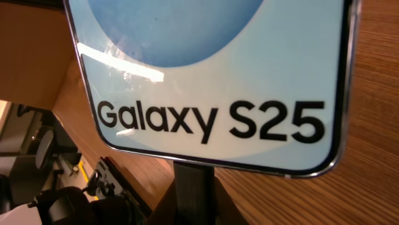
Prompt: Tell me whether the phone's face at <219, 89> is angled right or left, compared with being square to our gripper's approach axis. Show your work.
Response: Normal (right, down, forward): x=-0.38, y=0.27, z=-0.89
Fingers: x=0.00, y=-0.42, z=0.91
Result: left

